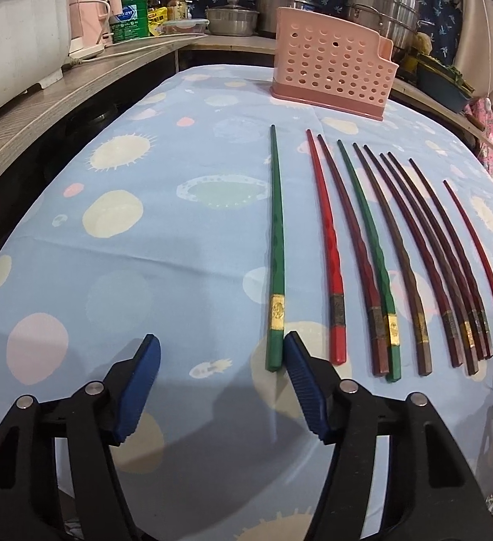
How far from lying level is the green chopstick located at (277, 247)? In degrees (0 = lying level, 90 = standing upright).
0°

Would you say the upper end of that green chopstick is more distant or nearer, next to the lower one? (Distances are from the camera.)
More distant

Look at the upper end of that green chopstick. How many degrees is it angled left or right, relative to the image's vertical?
0°

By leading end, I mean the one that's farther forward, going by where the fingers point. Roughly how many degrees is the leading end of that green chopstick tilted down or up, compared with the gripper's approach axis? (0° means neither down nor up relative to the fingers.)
43° up

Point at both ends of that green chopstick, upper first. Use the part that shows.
(272, 124) and (273, 371)

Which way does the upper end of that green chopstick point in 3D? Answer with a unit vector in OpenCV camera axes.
(0.07, -0.84, 0.53)

